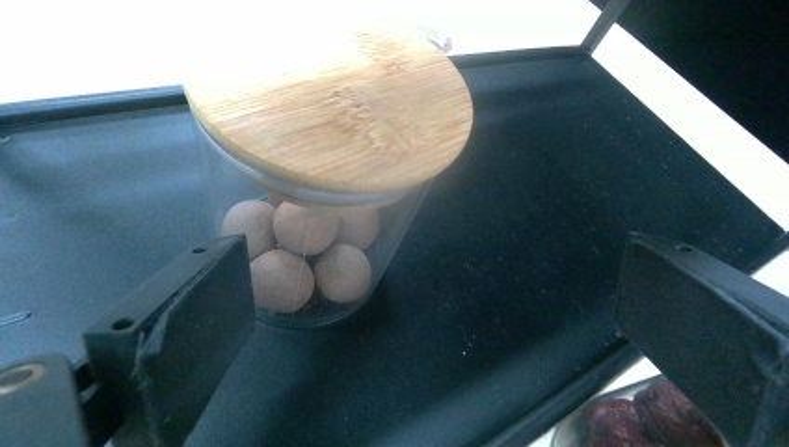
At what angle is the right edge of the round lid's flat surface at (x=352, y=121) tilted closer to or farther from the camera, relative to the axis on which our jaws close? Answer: 14 degrees farther from the camera
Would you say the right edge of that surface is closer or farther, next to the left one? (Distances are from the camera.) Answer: Farther
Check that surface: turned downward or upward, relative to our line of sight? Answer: Upward
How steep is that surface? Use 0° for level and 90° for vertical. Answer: 0 degrees
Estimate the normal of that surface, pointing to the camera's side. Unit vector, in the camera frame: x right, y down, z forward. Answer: (0.25, -0.56, -0.79)
